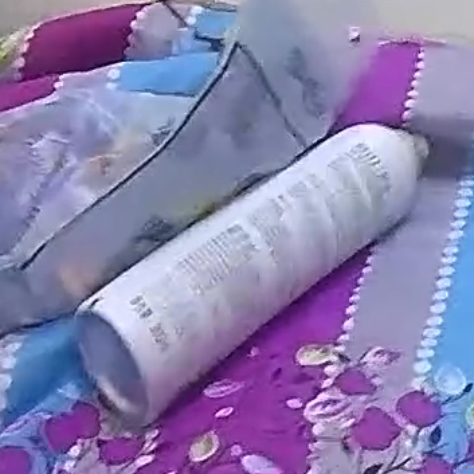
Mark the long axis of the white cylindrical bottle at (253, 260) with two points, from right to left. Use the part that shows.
(419, 138) and (100, 394)
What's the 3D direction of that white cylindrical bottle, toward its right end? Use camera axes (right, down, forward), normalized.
[0.70, -0.46, 0.55]
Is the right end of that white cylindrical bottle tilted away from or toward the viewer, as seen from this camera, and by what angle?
away by 35 deg
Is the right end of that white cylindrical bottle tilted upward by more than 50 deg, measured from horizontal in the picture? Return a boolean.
false
